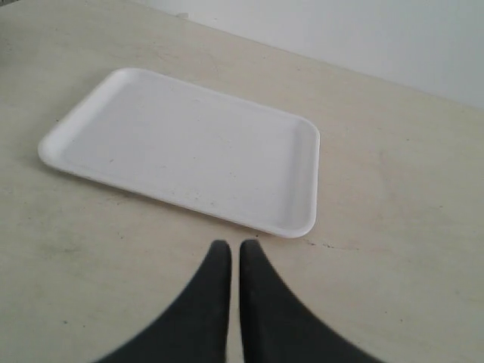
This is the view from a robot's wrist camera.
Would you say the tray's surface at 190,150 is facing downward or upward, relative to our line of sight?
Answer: Upward
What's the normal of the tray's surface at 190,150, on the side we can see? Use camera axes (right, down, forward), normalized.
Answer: (0.21, -0.70, -0.68)
